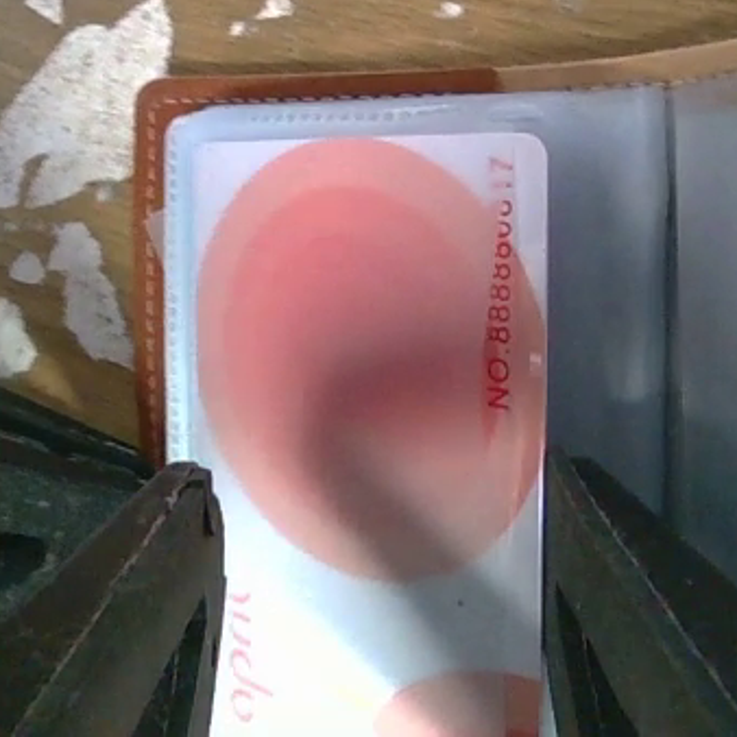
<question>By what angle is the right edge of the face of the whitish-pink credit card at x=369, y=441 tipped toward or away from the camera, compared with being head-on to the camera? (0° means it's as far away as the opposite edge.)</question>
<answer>Toward the camera by 33 degrees</answer>
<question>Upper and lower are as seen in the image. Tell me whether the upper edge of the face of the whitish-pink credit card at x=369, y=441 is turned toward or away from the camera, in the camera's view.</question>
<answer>Toward the camera</answer>
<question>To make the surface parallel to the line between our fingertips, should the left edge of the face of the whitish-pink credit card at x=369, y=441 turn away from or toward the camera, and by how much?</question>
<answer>Turn it toward the camera by 31 degrees</answer>
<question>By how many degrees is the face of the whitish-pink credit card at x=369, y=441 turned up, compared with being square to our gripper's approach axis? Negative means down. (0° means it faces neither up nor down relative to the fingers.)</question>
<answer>25</answer>
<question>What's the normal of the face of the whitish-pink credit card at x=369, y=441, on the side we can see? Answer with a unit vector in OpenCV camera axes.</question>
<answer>(-0.52, 0.17, -0.83)</answer>
